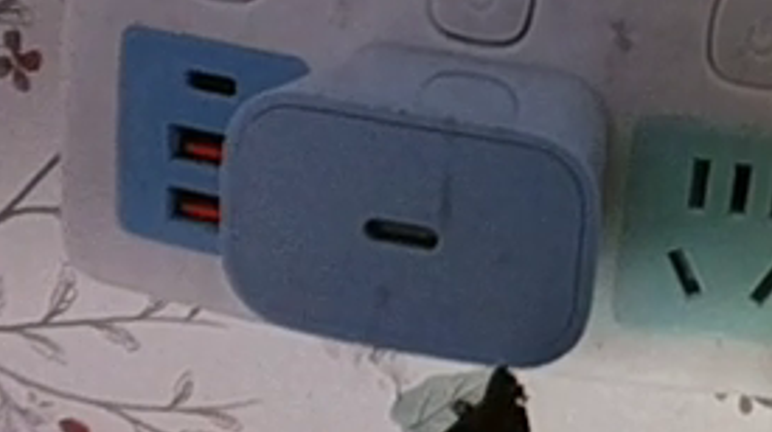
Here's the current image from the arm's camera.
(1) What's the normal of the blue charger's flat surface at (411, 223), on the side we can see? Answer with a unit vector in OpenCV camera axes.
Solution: [-0.27, 0.25, -0.93]
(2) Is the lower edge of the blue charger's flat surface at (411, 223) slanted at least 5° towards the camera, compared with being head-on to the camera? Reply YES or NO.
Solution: NO
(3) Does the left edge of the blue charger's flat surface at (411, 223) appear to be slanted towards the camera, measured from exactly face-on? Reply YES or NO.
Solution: NO
